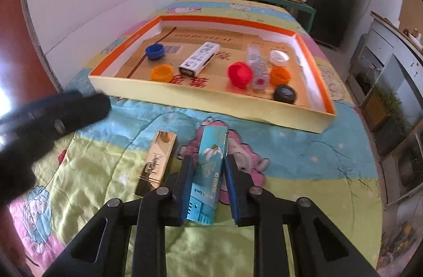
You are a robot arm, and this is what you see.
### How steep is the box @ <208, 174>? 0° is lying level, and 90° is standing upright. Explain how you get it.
Ends: upper <216, 125>; lower <199, 223>
Axis, lower to upper (right, down, forward): x=0.16, y=-0.88, z=0.45
Up: x=0.02, y=-0.51, z=-0.86
Result: 4°.

